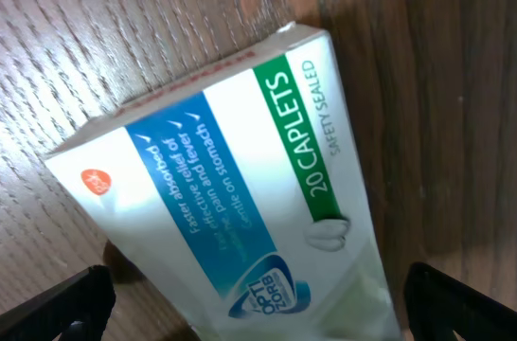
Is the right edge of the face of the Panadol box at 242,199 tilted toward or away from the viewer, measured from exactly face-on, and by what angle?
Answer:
1 degree away from the viewer
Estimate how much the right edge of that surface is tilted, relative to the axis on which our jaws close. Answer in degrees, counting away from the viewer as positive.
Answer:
3
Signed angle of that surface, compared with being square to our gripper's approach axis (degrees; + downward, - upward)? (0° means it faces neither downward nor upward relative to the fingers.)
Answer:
-4
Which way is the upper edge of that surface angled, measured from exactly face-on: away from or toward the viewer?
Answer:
toward the viewer
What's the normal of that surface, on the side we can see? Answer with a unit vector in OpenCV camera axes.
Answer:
x=0.06, y=0.37, z=-0.93
